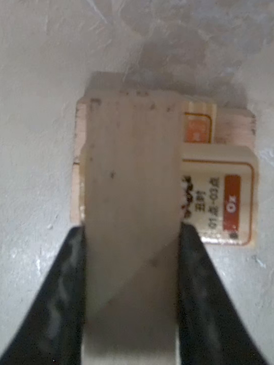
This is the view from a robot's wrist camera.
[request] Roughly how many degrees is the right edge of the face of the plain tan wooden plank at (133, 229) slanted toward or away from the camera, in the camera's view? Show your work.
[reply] Normal (right, down, forward): [0.00, 0.26, -0.97]
Result: 0°
